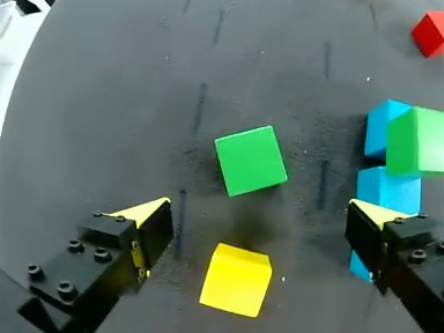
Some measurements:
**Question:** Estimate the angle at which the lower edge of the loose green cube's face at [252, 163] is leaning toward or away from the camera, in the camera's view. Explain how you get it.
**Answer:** Normal (right, down, forward): x=-0.11, y=-0.08, z=-0.99
Result: 5 degrees toward

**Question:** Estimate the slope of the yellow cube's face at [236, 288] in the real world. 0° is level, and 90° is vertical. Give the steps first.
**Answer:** Normal (right, down, forward): x=-0.09, y=-0.09, z=-0.99
Up: x=-0.11, y=-0.10, z=-0.99
Result: 1 degree

